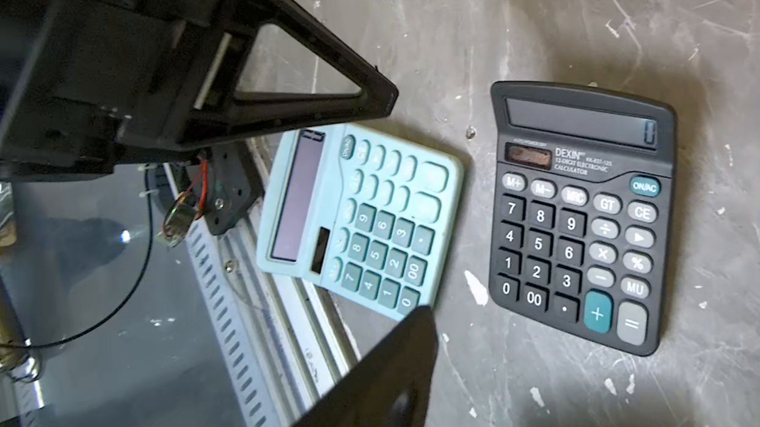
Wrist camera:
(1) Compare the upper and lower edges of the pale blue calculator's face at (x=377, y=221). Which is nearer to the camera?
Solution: Upper.
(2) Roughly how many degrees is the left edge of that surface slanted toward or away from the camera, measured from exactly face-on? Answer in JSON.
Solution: {"direction": "away", "degrees": 41}
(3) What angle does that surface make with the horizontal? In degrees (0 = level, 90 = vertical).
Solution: 8 deg.
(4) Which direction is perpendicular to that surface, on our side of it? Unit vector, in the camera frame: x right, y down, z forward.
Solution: [-0.64, 0.15, -0.75]
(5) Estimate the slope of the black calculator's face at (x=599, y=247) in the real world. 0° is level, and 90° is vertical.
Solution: 8 deg.
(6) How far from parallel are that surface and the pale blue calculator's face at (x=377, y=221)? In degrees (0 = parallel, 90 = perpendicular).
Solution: 11 deg.
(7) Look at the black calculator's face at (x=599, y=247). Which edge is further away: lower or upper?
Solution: Lower.
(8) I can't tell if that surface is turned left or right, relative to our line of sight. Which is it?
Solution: Left.
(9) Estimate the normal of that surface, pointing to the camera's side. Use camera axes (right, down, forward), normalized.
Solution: [-0.75, 0.23, -0.62]
